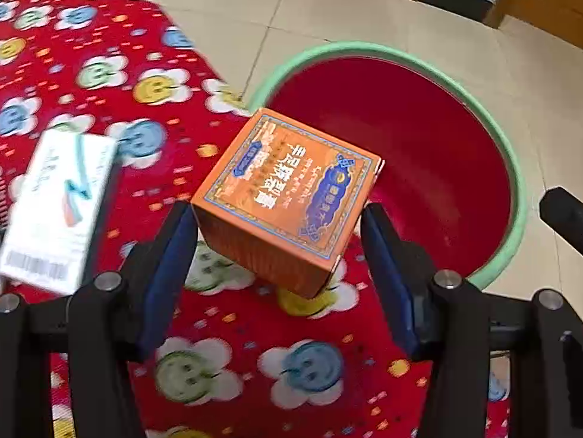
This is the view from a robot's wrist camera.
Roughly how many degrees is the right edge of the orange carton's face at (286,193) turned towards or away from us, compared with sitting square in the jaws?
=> away by 3 deg
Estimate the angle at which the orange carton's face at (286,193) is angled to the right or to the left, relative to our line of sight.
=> right by 4 deg
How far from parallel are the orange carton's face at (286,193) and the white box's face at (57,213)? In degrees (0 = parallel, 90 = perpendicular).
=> 4 deg
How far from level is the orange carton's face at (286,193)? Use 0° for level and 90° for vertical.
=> 4 deg
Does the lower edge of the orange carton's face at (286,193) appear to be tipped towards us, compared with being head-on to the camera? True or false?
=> true
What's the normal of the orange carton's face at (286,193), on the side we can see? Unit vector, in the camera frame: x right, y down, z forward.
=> (0.08, -0.37, -0.93)
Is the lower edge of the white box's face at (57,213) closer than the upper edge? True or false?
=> true
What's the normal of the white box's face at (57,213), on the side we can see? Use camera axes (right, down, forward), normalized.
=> (0.15, -0.38, -0.91)
